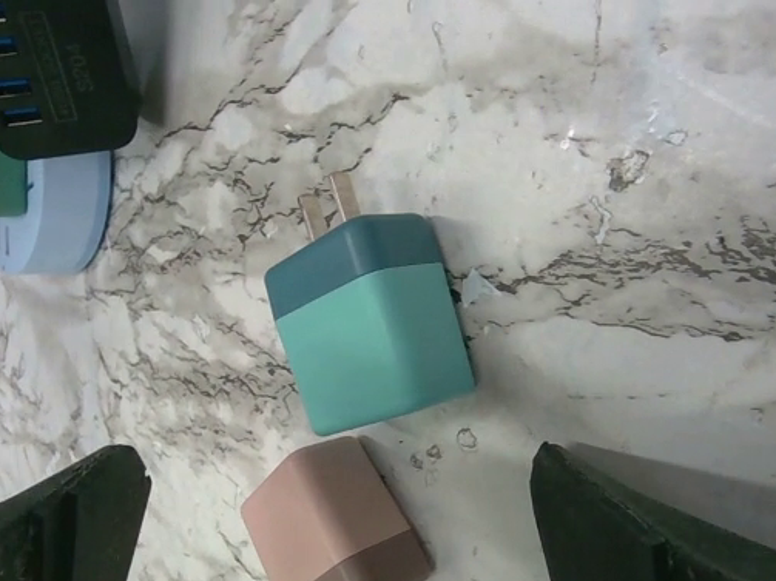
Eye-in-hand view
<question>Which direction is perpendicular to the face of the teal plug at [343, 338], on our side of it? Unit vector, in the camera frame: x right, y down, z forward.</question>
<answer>[-0.63, 0.11, -0.77]</answer>
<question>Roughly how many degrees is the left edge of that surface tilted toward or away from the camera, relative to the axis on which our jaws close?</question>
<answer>away by 41°</answer>
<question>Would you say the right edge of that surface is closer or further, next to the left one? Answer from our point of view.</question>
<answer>closer</answer>
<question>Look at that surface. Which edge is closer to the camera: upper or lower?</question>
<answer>upper</answer>
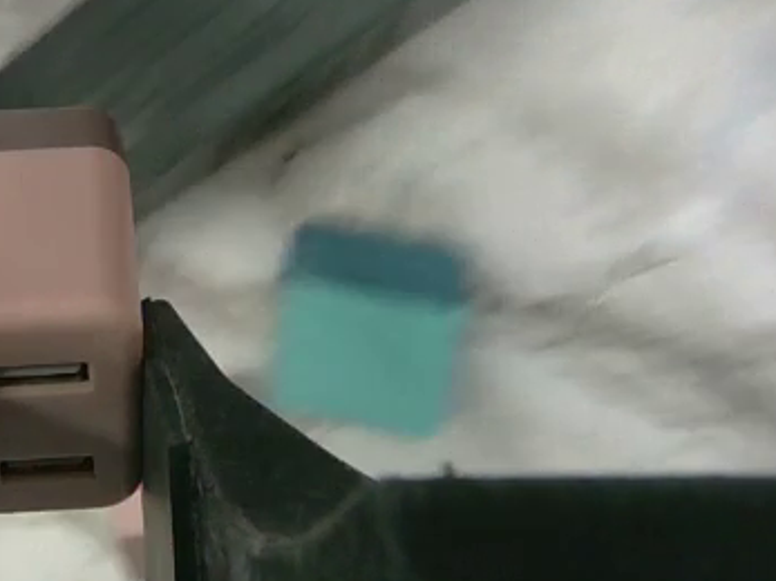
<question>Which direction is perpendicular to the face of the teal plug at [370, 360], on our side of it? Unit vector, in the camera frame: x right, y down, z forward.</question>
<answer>[-0.04, 0.24, -0.97]</answer>
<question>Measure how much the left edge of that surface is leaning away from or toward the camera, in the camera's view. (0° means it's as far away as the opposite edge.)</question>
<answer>away by 4°</answer>
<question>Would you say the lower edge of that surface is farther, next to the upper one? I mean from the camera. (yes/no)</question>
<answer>yes</answer>
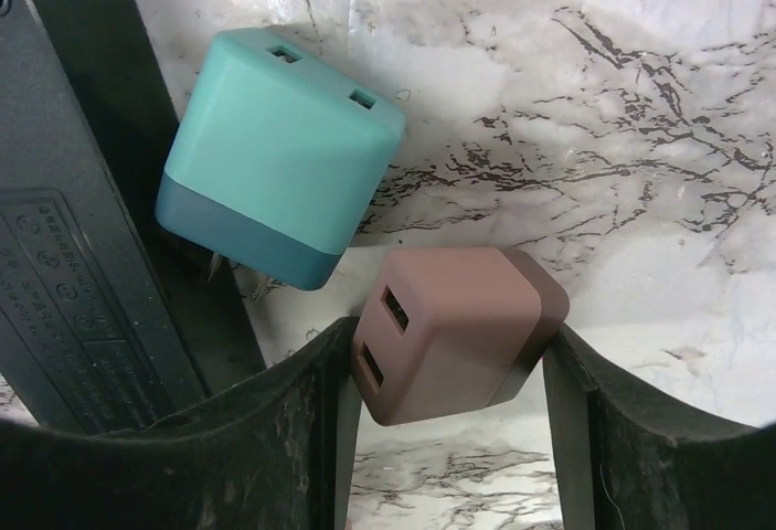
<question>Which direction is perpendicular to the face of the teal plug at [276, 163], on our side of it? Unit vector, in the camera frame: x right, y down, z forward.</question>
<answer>[-0.08, 0.44, -0.90]</answer>
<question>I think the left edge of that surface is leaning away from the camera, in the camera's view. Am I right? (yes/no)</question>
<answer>yes</answer>
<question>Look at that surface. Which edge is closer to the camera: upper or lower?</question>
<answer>upper</answer>
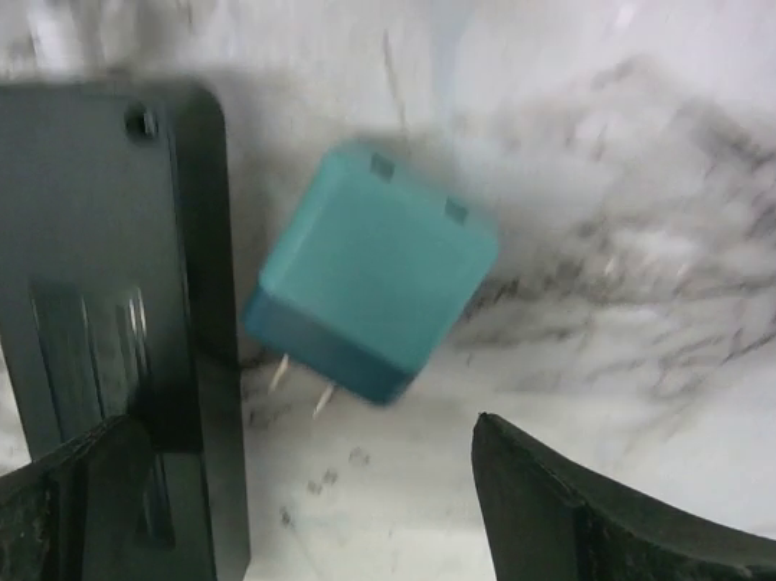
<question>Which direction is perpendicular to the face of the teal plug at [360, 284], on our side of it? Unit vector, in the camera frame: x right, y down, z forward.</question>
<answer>[-0.06, 0.31, -0.95]</answer>
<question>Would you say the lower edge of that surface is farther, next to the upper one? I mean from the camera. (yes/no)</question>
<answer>yes</answer>
